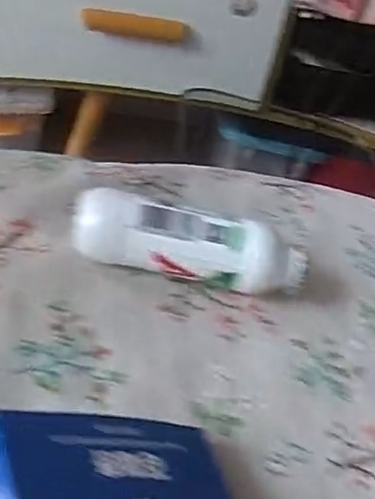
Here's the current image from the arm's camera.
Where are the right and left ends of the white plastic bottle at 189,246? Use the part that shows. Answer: 304,276 and 72,221
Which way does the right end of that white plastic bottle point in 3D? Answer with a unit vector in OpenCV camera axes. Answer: [0.96, 0.21, 0.19]
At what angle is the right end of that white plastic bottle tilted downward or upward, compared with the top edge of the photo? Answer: 13 degrees down.
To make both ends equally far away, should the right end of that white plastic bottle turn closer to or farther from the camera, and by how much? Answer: Turn it 12 degrees closer to the camera.
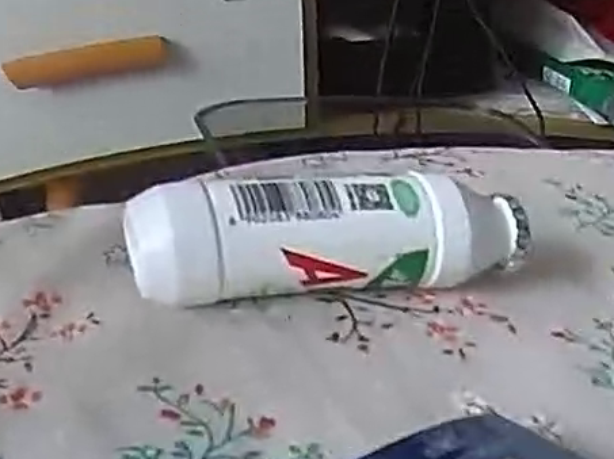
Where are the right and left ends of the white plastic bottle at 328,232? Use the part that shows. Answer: 530,229 and 128,257
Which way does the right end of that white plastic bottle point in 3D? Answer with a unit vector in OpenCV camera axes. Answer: [0.96, -0.11, 0.27]
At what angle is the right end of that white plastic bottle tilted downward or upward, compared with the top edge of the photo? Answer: 4 degrees up.
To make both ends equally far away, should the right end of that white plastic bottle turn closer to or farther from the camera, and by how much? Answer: Turn it 18 degrees closer to the camera.
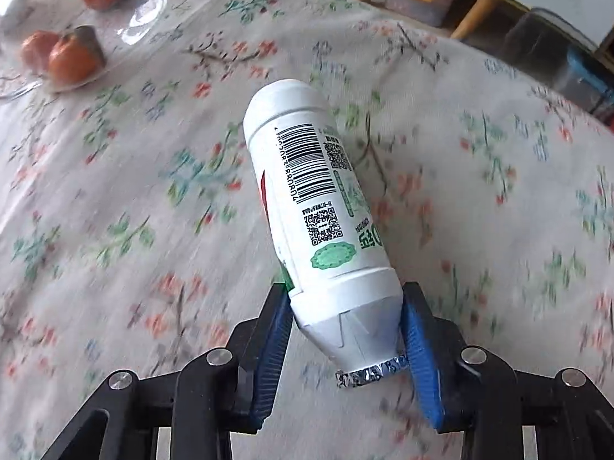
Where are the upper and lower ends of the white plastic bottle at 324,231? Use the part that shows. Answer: 279,80 and 373,381
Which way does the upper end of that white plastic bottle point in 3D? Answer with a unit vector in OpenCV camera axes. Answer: [-0.27, -0.92, 0.28]
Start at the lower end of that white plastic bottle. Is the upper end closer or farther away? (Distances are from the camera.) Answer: Farther away.
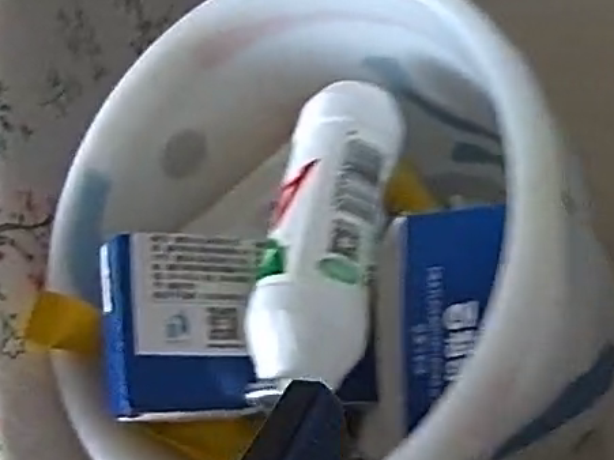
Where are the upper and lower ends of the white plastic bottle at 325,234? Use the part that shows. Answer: 361,81 and 295,388
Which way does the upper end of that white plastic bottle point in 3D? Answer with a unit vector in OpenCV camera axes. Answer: [0.21, -0.89, 0.40]
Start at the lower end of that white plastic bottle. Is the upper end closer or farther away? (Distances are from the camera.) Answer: Farther away.
